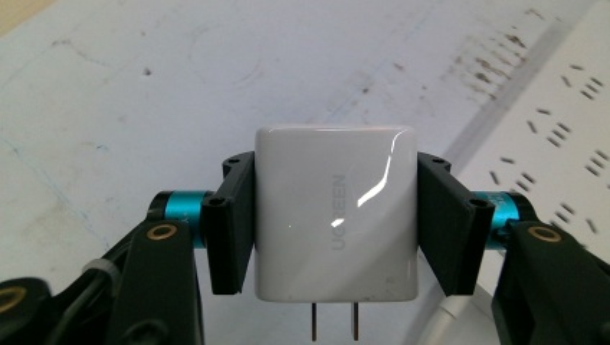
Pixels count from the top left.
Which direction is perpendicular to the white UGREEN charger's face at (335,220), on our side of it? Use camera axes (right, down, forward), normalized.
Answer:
x=0.00, y=-0.06, z=-1.00
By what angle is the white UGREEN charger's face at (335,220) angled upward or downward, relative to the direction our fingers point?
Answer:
21° upward
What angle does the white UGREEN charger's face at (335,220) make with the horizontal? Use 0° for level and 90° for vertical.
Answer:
14°
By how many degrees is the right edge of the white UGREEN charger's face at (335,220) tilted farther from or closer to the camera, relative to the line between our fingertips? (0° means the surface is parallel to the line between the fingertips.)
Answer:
0°
